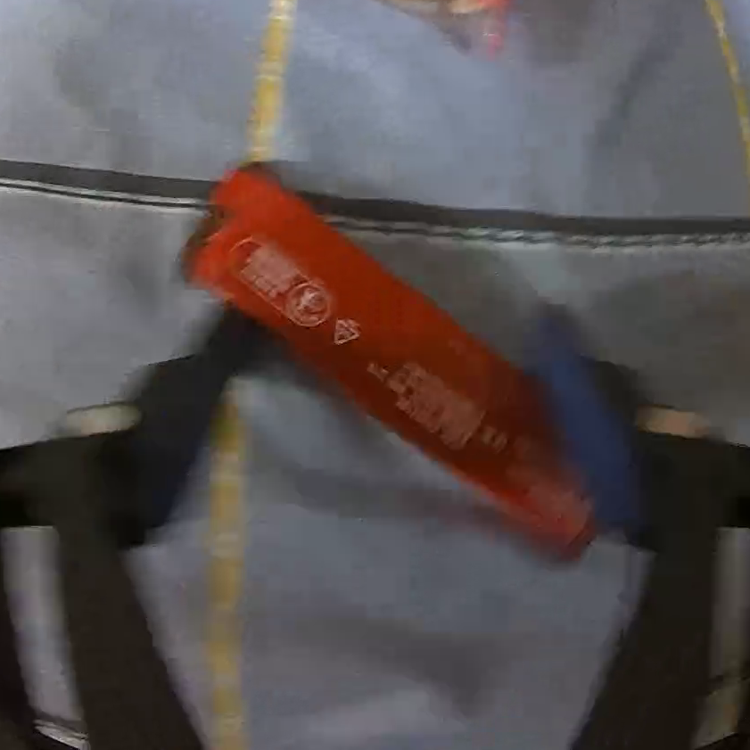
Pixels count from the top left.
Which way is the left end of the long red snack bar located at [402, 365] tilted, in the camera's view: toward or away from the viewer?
Toward.
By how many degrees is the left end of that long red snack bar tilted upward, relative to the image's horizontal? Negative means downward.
40
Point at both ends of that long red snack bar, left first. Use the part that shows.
[210, 192] and [605, 519]
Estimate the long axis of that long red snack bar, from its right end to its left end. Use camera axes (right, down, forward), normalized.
[-0.75, -0.64, -0.16]
